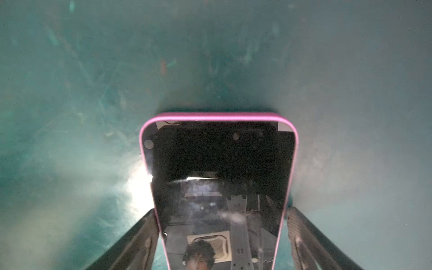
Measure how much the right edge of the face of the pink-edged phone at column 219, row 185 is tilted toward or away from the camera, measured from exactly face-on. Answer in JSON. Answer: {"direction": "away", "degrees": 2}
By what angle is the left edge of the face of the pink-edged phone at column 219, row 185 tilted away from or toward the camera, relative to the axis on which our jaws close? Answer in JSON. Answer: {"direction": "toward", "degrees": 1}
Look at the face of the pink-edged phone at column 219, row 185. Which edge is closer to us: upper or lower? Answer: Upper
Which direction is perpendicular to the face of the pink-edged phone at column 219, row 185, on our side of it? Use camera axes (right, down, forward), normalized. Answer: [0.00, 0.31, -0.95]
